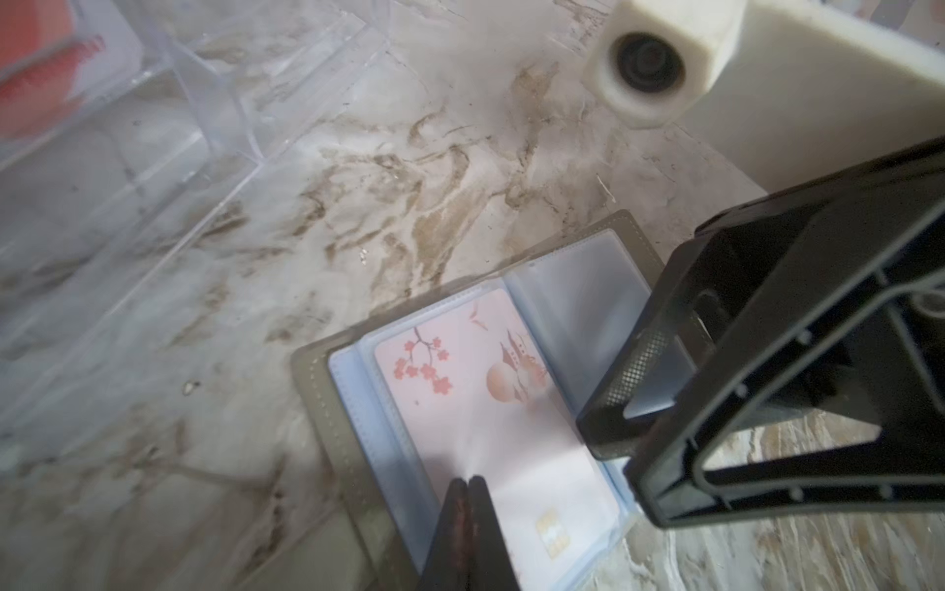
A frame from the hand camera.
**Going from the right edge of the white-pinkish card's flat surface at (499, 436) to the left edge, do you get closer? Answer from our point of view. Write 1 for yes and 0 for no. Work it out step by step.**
Normal (right, down, forward): [0.33, -0.39, -0.86]
Result: 1

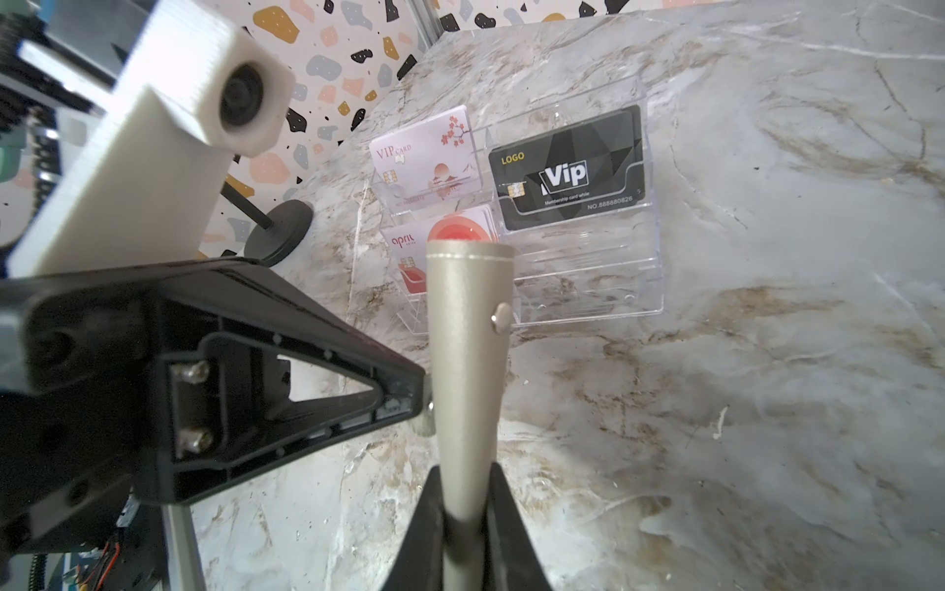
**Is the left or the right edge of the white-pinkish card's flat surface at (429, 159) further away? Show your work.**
Normal (right, down, forward): [-0.31, 0.38, -0.87]
Result: Left

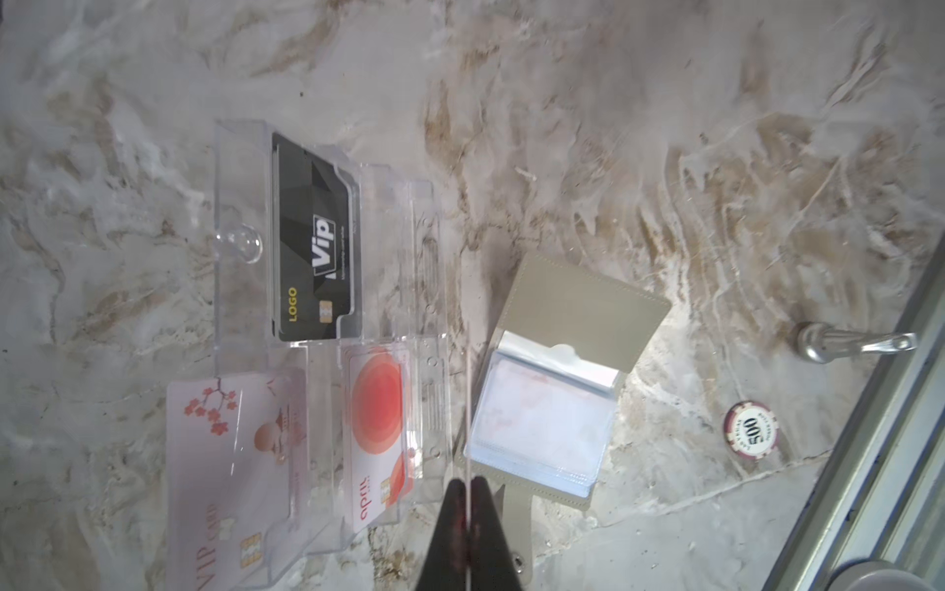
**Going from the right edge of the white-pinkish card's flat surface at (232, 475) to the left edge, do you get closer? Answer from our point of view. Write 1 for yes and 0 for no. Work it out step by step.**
Normal (right, down, forward): [0.86, -0.08, -0.51]
Result: 1

